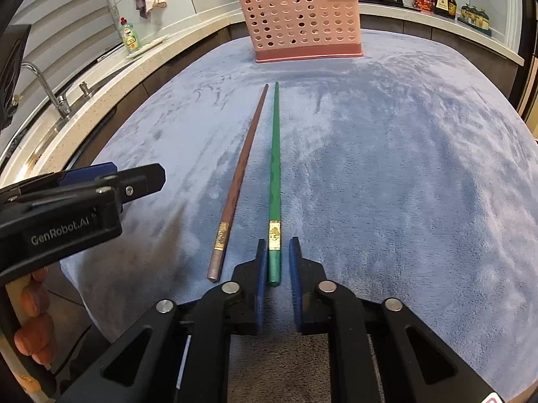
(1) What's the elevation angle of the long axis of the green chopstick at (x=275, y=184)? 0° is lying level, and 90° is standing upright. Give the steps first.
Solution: Ends: lower (x=274, y=286); upper (x=276, y=82)
Axis, upper to lower (right, down, forward): (-0.03, 0.82, -0.58)
Up: (-0.23, -0.55, -0.80)
Result: 1°.
